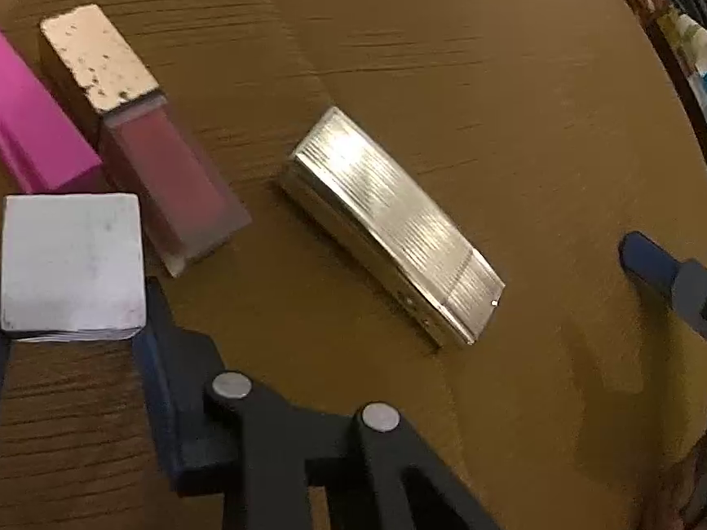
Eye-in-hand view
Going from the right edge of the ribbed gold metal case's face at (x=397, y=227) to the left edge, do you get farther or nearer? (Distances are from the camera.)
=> Nearer
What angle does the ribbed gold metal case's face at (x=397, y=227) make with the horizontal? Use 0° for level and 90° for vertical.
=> 3 deg
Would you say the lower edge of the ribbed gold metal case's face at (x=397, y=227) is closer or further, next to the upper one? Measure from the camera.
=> Closer
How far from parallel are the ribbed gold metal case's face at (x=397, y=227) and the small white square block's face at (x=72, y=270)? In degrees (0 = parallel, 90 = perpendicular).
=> 3 deg
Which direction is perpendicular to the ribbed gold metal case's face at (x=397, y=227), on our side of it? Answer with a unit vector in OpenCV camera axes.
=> [0.49, -0.20, -0.85]
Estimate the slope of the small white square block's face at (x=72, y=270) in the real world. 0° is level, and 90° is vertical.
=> 1 deg
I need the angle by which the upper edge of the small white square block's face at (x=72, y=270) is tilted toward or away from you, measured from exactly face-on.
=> 14 deg away
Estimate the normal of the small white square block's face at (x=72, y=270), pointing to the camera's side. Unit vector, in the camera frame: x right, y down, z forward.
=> [0.47, -0.26, -0.84]
